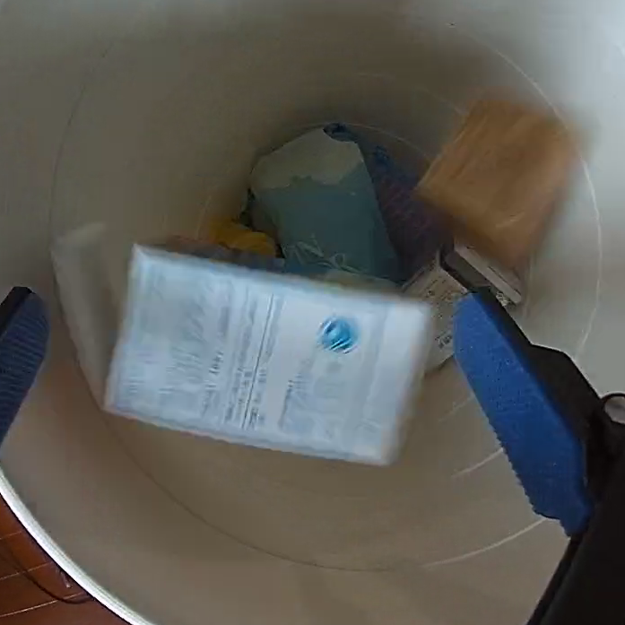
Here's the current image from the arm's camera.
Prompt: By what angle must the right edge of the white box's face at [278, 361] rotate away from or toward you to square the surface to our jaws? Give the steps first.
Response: Normal (right, down, forward): [0.13, 0.05, -0.99]
Line between the fingertips: [0.99, -0.01, 0.13]
Result: 0°

